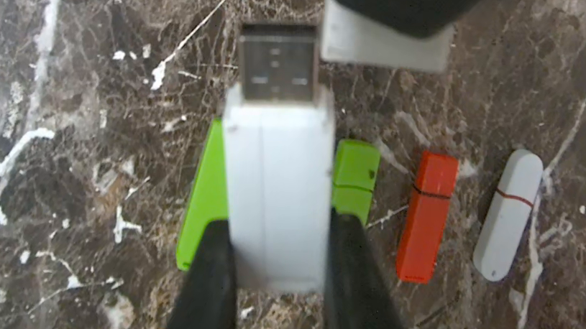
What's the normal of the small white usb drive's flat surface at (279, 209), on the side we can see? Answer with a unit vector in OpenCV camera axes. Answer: x=0.03, y=0.69, z=-0.72
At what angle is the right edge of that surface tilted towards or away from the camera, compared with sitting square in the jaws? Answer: 1° away
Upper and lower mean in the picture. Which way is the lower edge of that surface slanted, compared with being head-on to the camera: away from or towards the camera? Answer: away
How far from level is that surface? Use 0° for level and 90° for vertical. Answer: 24°
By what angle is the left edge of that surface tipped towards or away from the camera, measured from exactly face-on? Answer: 0°
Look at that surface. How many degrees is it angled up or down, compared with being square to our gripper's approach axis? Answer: 3° up
